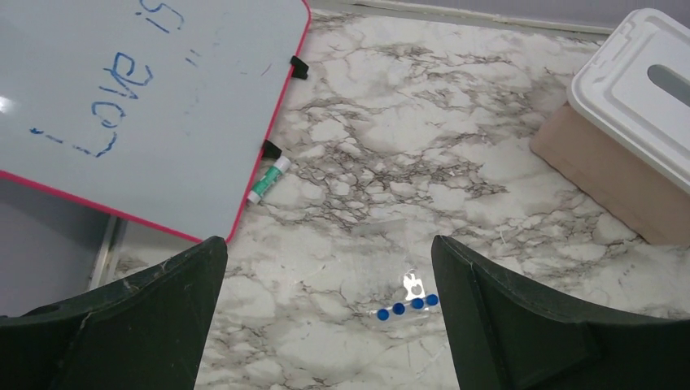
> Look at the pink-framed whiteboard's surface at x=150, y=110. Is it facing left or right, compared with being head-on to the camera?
Right.
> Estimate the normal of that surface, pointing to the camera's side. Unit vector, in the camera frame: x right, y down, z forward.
x=0.75, y=-0.02, z=-0.66
